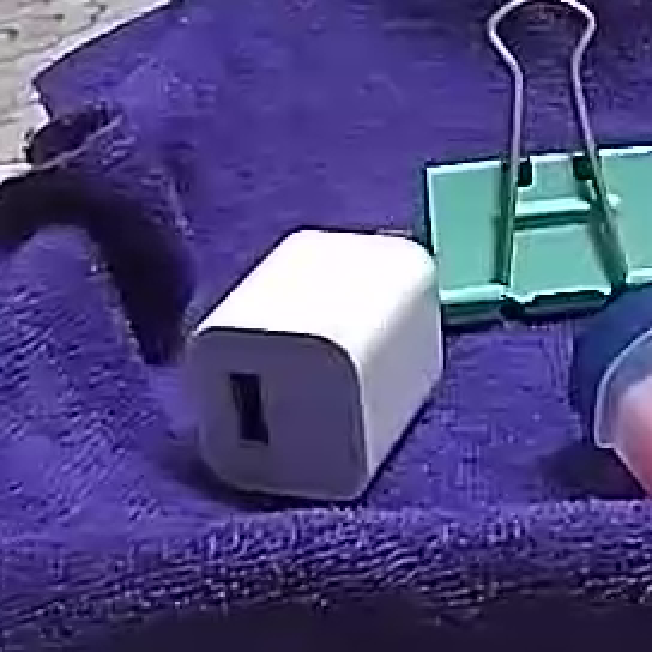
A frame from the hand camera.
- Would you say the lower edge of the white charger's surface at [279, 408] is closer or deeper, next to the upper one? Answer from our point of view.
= Deeper.
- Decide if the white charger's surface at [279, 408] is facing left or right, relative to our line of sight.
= Left.
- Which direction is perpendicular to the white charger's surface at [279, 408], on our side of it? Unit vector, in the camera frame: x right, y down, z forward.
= [-0.42, 0.45, -0.79]
